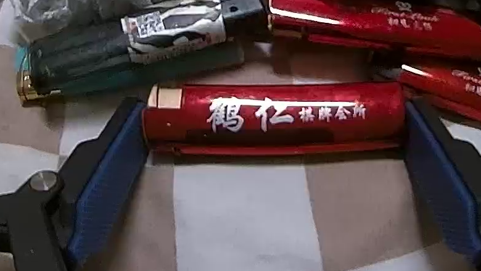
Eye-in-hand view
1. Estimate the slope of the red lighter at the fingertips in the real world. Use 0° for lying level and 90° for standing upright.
3°
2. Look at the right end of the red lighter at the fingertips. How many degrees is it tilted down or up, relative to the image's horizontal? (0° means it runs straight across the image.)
up by 1°
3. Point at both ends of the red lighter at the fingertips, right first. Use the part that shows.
(405, 113) and (142, 119)
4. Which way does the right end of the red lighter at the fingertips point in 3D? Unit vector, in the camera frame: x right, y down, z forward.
[1.00, -0.01, -0.07]
